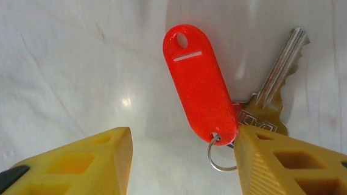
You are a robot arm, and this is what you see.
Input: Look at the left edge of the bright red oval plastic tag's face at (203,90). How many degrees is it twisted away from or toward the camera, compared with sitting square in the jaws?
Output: 14° away
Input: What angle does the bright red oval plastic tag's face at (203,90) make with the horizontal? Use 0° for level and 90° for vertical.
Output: 0°
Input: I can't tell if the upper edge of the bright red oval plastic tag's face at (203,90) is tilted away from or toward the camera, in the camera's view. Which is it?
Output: toward
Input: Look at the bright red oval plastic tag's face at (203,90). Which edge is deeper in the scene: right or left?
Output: left
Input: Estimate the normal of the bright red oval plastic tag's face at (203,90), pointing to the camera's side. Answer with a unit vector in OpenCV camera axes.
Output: x=-0.27, y=0.36, z=-0.89
